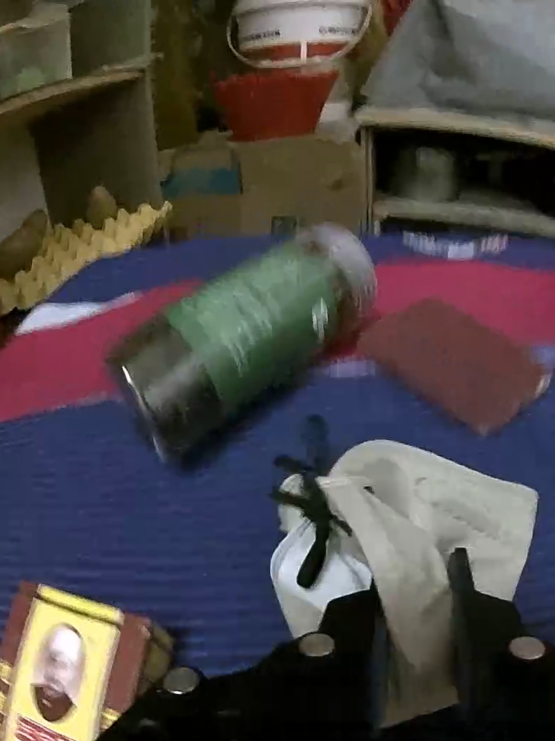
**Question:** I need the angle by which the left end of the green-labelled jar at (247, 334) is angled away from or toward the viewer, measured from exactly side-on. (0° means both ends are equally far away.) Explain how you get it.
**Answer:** Ends: left (134, 422); right (369, 257)
Axis, right to left (right, down, forward): [-0.70, 0.54, -0.46]
Result: 30 degrees toward the viewer

